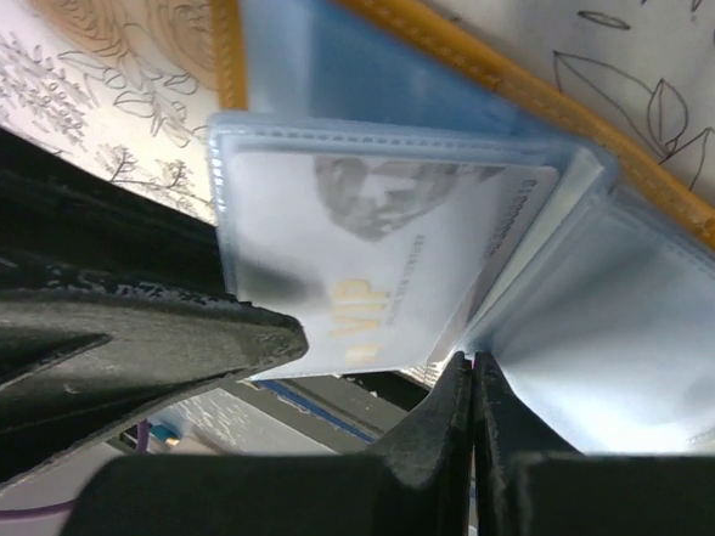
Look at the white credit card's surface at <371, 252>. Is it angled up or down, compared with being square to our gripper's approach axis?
Down.
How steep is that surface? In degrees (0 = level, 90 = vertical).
38°.
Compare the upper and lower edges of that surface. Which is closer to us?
Upper.
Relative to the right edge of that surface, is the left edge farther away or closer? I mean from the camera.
Closer.
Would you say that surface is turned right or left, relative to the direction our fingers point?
Right.
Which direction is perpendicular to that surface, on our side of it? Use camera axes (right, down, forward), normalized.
x=0.10, y=0.82, z=-0.57
